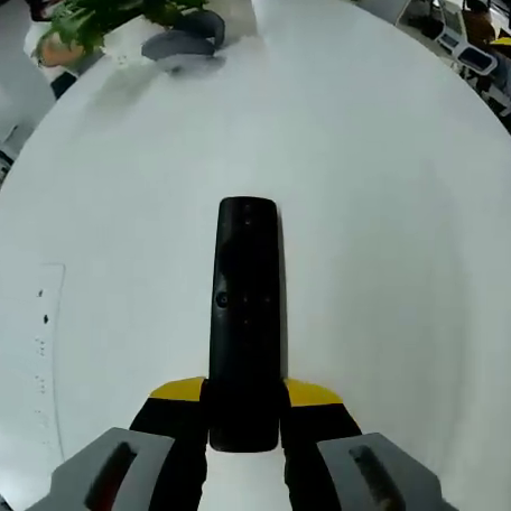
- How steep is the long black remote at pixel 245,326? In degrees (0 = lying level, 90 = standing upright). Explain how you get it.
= Ends: upper 247,197; lower 243,452
Axis, lower to upper (right, down, forward): x=0.00, y=-0.91, z=0.41
Up: x=-0.17, y=-0.33, z=-0.93
Result: 4 degrees
